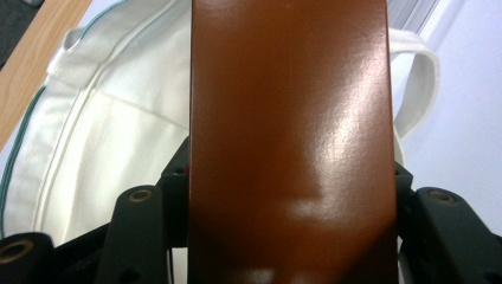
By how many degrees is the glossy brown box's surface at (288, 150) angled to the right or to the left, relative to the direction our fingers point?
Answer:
left by 1 degree
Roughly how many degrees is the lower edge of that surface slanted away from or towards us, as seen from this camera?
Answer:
towards by 2 degrees
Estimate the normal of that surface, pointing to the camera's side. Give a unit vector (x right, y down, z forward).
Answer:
(-0.01, -0.07, -1.00)
